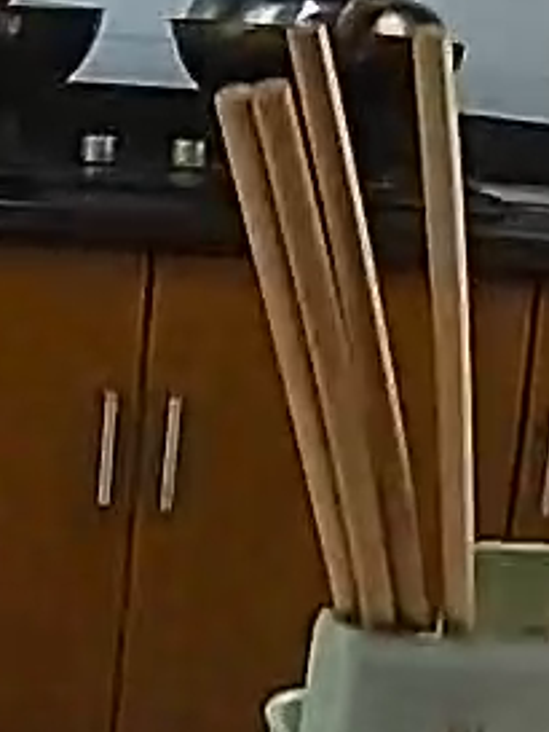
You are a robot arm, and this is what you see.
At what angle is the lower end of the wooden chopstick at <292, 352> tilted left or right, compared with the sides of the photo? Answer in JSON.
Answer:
{"direction": "right", "degrees": 13}
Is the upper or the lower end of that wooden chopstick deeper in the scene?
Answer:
The lower end
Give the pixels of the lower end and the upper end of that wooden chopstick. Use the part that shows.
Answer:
<349, 619> and <229, 87>
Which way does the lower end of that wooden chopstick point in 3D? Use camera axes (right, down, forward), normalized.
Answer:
[0.19, 0.81, 0.55]
